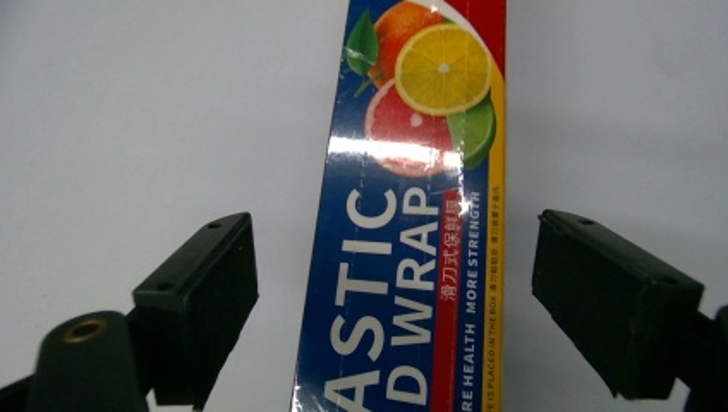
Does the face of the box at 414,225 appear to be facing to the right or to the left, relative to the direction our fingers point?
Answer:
left
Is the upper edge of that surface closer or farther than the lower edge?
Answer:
farther
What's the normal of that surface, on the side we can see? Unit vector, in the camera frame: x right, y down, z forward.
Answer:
[-0.16, -0.27, -0.95]
